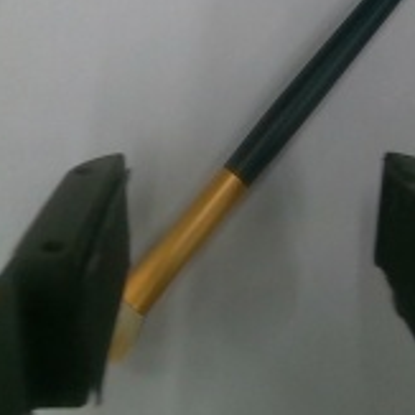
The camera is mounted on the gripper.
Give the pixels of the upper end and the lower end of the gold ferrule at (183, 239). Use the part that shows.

(236, 176) and (129, 304)

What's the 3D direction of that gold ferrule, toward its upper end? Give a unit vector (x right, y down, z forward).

(0.64, -0.77, 0.05)

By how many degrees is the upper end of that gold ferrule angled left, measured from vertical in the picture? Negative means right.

-40

